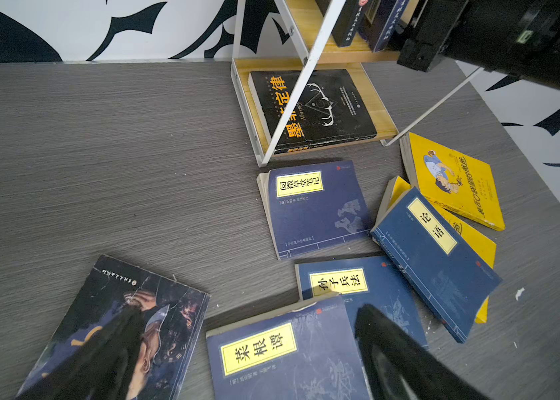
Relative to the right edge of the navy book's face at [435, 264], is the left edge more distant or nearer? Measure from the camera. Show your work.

Normal (right, down, forward): x=0.32, y=-0.34, z=-0.88
Result: Nearer

